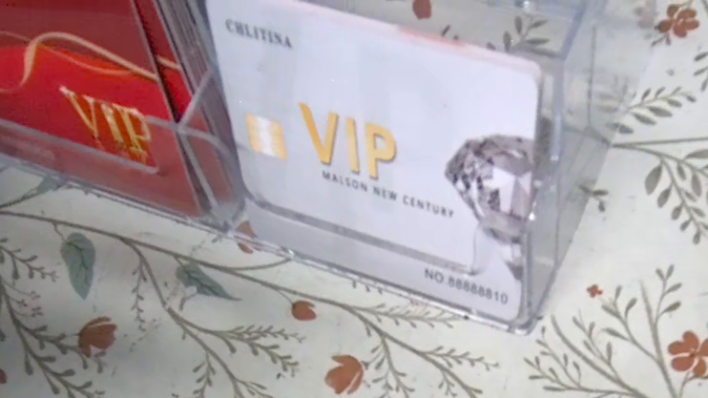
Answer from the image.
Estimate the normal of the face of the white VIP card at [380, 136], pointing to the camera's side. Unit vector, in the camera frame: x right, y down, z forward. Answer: [-0.55, 0.35, -0.76]
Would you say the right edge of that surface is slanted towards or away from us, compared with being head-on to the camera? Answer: towards
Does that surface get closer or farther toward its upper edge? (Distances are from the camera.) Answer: closer
